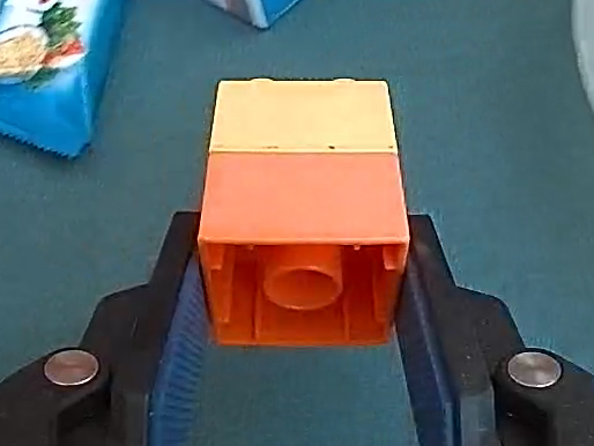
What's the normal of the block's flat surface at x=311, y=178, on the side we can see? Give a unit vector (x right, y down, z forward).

x=-0.05, y=-0.51, z=-0.86

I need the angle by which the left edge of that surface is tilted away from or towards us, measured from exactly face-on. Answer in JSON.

{"direction": "away", "degrees": 2}

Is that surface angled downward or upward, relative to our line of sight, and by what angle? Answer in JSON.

{"direction": "up", "degrees": 34}

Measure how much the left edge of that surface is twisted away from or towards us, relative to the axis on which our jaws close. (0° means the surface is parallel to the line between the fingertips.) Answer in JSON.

{"direction": "away", "degrees": 3}

